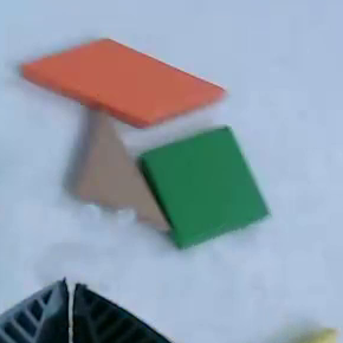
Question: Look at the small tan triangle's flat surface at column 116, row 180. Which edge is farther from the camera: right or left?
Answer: Right

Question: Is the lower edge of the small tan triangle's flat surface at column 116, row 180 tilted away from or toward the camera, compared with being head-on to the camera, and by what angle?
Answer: Toward by 18°

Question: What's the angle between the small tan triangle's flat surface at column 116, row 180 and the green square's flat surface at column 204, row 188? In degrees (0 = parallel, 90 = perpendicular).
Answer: 0°

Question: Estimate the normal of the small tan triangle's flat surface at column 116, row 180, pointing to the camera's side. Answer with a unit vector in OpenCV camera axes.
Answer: [0.25, -0.31, -0.92]

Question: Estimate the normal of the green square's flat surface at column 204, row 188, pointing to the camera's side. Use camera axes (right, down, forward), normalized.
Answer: [0.26, -0.32, -0.91]

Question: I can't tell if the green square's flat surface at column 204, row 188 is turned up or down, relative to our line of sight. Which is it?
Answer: Up

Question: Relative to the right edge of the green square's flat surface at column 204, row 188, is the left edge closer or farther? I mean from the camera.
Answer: Closer

